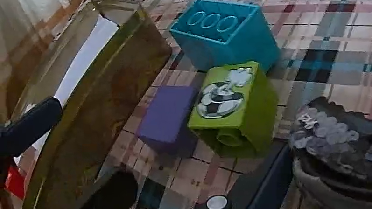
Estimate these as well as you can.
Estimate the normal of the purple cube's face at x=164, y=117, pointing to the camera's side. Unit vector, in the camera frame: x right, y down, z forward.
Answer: (-0.57, -0.55, -0.61)
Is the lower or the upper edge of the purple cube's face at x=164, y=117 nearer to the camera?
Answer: The lower edge
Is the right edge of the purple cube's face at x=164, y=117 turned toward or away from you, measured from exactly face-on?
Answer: Toward me
